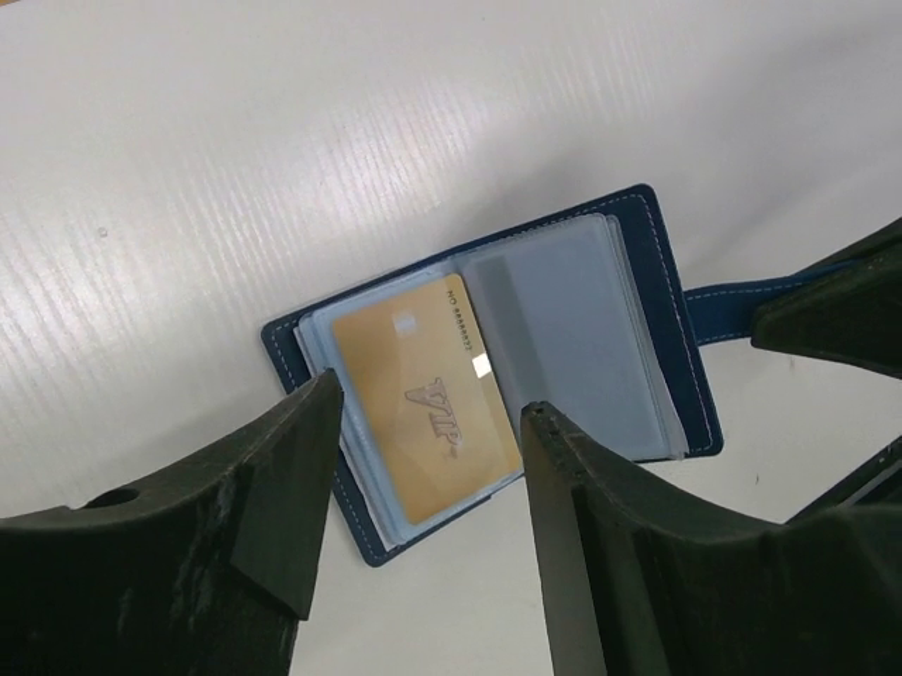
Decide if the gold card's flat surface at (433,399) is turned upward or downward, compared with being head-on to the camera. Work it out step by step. Normal (right, down, forward): x=0.34, y=0.08, z=-0.94
Result: downward
